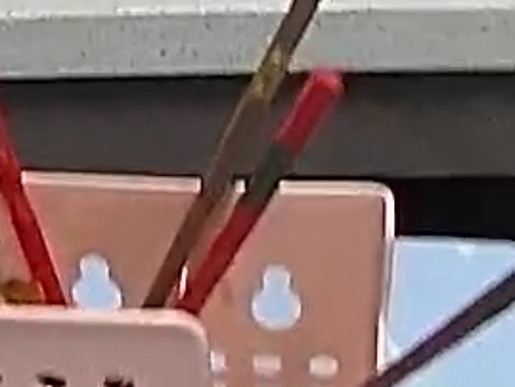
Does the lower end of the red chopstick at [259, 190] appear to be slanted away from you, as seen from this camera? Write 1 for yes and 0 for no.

1

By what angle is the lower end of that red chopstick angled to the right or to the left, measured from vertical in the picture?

To the left by 31°.

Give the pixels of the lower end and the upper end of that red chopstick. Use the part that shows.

[185, 311] and [332, 69]

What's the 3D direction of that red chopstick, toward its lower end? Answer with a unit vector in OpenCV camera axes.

[-0.43, 0.70, 0.57]

